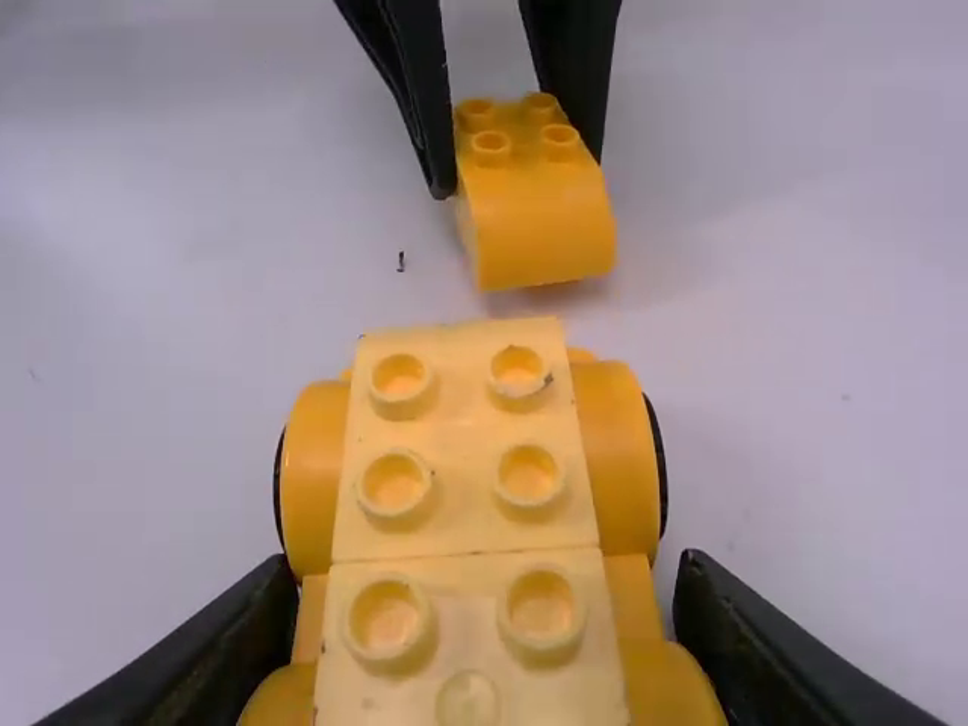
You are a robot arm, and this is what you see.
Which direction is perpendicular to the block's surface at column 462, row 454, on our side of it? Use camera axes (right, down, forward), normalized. (-0.07, -0.60, -0.79)
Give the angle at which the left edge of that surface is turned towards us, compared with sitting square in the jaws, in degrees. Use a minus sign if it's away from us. -3
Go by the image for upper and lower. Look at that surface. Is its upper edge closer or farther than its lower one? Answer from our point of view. Farther
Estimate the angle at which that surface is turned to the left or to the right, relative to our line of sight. Left by 7°
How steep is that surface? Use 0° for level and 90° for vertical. 2°
